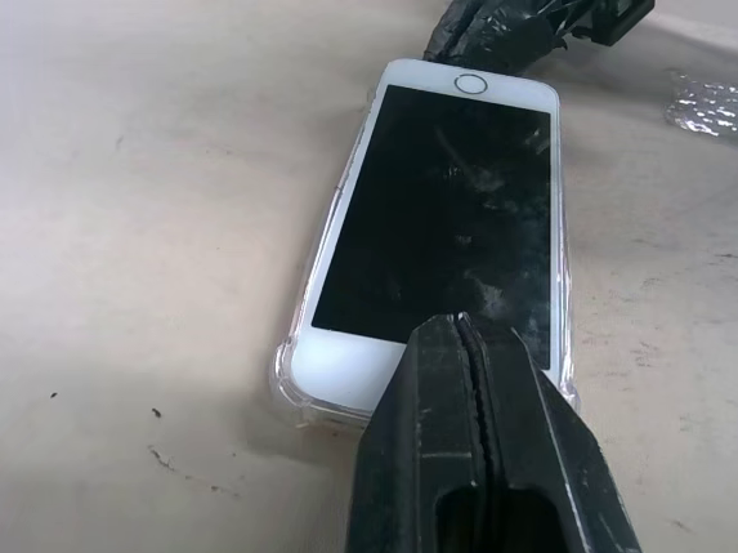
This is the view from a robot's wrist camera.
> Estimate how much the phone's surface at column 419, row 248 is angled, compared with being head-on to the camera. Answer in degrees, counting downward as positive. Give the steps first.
Normal (right, down, forward): (0.06, -0.62, -0.78)
Result: -42
